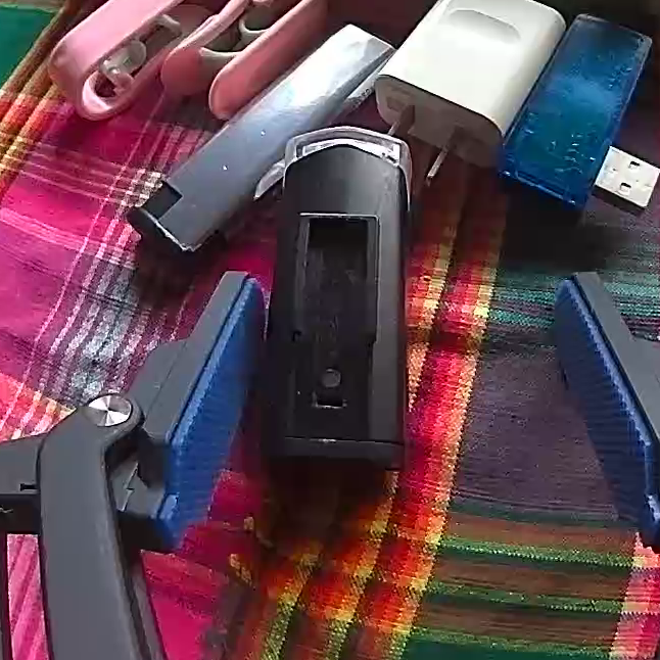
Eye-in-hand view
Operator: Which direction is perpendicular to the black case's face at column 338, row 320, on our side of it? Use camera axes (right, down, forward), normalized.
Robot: (-0.09, -0.27, -0.96)
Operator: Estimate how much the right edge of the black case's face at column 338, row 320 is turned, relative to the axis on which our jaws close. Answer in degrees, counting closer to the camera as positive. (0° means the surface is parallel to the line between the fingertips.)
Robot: -1
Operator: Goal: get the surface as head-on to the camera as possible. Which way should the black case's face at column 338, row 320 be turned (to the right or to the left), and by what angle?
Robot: turn it 4 degrees right
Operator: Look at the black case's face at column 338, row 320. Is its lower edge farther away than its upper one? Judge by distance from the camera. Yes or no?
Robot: no
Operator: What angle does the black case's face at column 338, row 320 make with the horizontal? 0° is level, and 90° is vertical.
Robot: 6 degrees
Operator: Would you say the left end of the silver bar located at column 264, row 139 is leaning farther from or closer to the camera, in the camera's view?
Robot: closer
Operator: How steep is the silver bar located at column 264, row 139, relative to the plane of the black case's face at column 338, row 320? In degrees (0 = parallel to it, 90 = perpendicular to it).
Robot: 2 degrees
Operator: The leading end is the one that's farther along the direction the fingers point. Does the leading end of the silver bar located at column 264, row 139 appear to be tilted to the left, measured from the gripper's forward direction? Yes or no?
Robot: no
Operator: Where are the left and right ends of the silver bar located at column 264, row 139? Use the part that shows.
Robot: column 149, row 246 and column 382, row 34
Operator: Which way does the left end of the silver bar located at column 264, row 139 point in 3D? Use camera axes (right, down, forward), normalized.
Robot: (-0.65, 0.73, -0.18)
